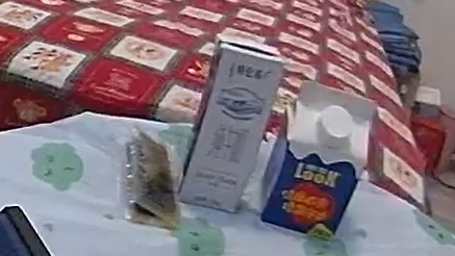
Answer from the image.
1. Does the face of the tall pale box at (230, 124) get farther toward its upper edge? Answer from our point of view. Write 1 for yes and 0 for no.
0
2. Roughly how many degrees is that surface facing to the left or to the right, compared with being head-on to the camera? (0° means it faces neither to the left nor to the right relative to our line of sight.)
8° to the right
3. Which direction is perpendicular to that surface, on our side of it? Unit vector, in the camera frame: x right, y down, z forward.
(0.12, 0.39, -0.91)
